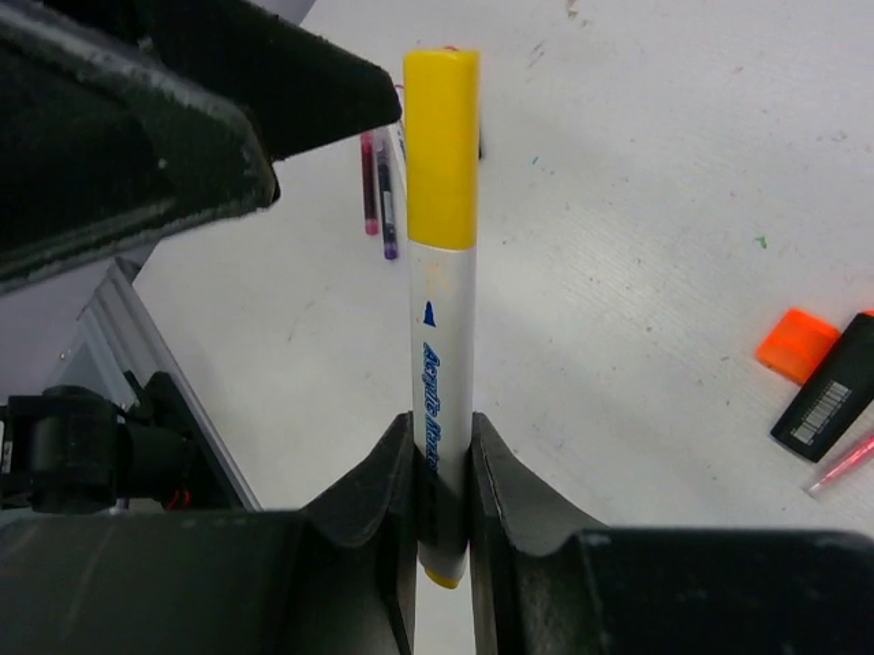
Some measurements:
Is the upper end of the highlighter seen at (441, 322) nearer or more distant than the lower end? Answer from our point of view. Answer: Nearer
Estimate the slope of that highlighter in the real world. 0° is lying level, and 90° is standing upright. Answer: 36°
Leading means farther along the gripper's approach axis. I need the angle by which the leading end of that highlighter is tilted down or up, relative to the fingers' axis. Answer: Up by 67°
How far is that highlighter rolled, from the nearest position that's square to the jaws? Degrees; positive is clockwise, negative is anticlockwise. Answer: 0
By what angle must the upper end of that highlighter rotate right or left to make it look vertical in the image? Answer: Turn it right by 1°
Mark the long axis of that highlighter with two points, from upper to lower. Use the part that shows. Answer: (438, 51) and (443, 587)
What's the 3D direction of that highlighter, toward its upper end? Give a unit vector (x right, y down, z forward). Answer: [-0.01, -0.89, -0.45]
